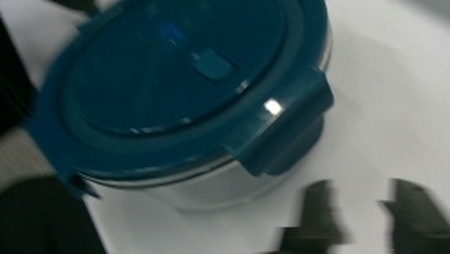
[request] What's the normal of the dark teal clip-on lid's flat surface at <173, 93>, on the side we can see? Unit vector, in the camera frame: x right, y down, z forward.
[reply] x=-0.41, y=-0.60, z=-0.69
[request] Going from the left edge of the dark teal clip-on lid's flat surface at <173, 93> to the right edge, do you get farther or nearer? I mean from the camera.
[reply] Nearer.
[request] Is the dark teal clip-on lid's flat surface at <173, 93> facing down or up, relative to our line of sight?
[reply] Up.
